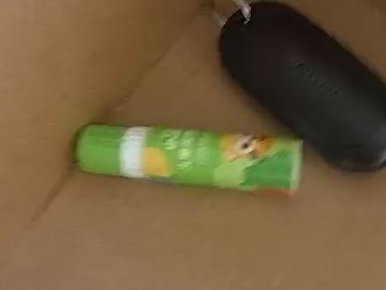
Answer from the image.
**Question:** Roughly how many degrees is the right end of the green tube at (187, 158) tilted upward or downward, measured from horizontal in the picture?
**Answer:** downward by 6°

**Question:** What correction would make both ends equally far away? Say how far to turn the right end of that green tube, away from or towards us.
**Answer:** turn it away from us by 13°

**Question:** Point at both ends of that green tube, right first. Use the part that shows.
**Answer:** (301, 172) and (73, 146)

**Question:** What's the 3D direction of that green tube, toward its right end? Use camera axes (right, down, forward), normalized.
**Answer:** (0.97, 0.11, -0.22)

